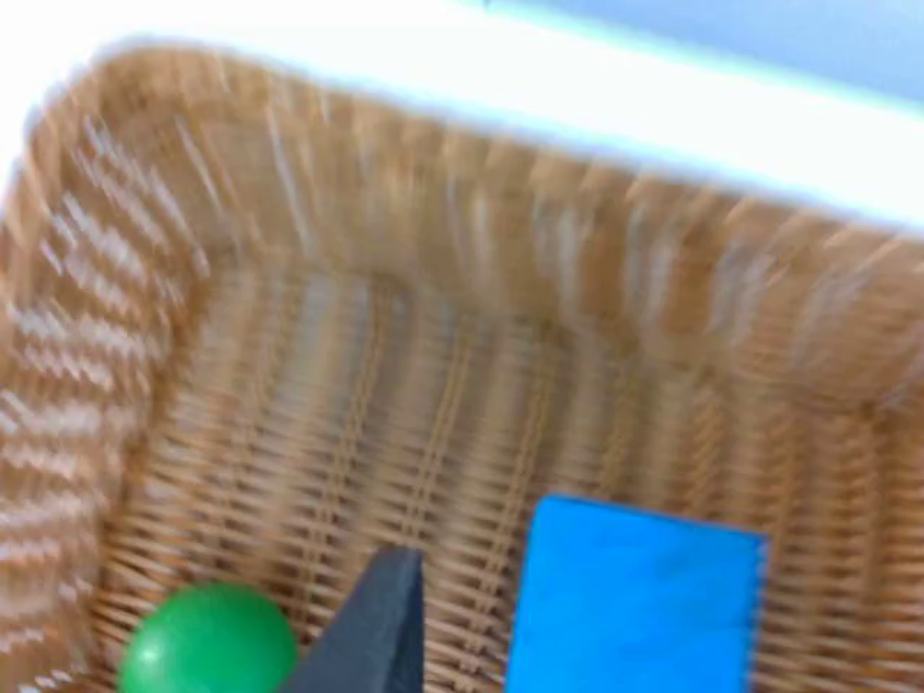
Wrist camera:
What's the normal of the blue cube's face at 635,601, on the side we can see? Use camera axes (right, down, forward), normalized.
(-0.04, -0.17, -0.98)
